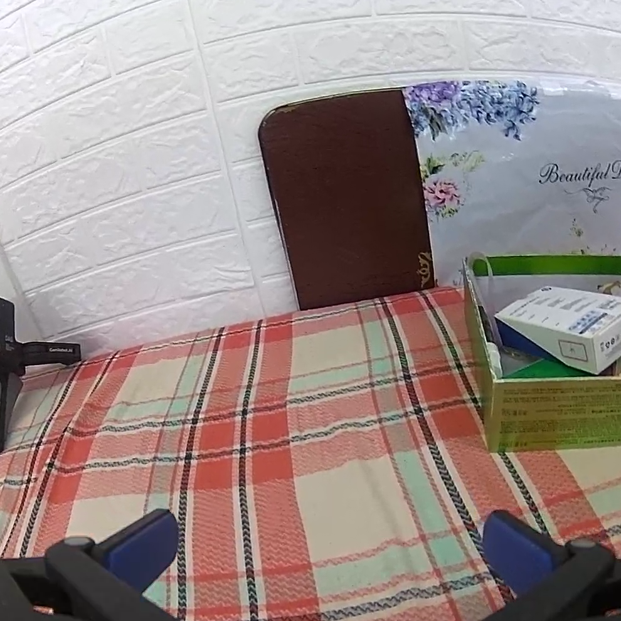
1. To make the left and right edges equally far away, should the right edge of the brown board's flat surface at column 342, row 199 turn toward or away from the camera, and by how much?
turn it toward the camera by 3°
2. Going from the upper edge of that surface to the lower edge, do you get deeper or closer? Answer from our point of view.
deeper
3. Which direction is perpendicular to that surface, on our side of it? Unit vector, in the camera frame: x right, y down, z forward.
[0.00, 0.41, -0.91]
